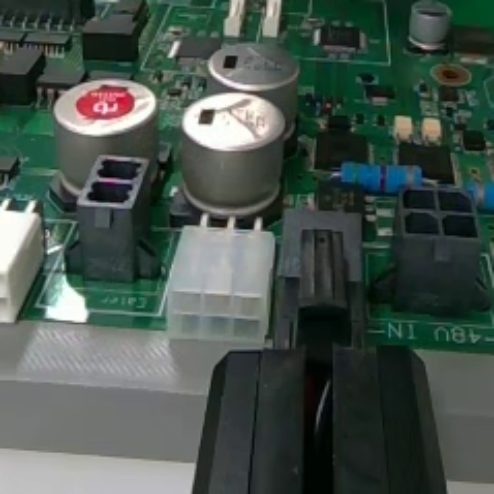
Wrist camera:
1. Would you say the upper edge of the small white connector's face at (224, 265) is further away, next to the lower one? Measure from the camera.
Yep
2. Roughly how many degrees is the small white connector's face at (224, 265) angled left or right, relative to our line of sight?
Left by 2°
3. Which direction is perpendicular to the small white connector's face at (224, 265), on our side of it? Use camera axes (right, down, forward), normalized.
x=-0.01, y=-0.71, z=-0.70
